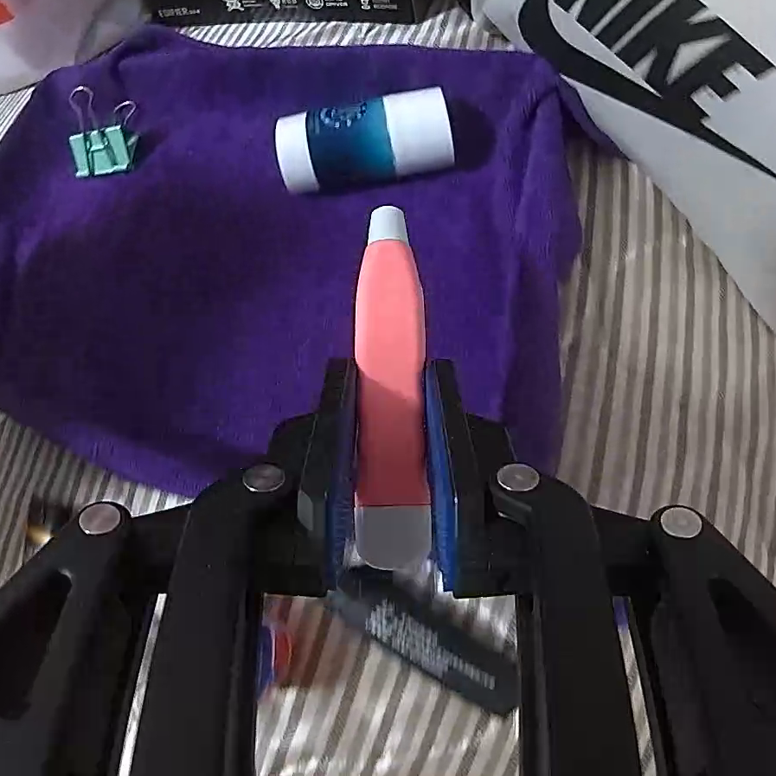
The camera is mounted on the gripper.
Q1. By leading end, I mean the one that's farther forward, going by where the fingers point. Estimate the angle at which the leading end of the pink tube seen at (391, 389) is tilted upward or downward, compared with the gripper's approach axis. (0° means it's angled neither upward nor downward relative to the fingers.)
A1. Up by 42°.

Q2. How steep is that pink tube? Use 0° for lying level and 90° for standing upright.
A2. 1°.

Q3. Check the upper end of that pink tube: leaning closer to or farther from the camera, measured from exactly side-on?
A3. Farther.

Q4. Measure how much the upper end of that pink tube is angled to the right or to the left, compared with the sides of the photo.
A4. Left by 2°.

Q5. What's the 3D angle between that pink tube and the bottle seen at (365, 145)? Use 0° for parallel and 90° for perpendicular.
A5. 85°.

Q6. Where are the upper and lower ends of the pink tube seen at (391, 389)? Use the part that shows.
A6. (385, 206) and (398, 571)

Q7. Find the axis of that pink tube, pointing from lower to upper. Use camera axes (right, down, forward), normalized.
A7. (-0.03, -0.95, 0.30)

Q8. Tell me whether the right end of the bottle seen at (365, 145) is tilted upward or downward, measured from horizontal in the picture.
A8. Up.

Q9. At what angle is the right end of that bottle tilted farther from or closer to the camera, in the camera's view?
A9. Closer by 5°.

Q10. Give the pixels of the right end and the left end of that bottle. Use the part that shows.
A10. (454, 127) and (277, 165)

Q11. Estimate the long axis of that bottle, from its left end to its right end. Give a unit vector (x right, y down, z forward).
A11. (0.98, -0.17, -0.13)

